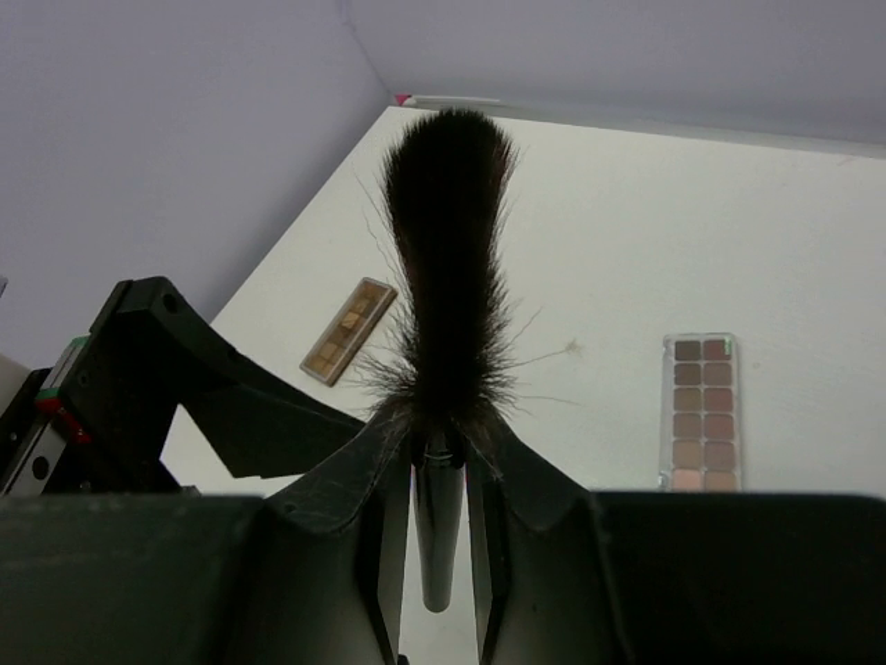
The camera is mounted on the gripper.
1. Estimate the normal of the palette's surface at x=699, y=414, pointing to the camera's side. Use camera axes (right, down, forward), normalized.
x=-0.43, y=-0.51, z=-0.74
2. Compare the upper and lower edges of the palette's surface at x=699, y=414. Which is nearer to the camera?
lower
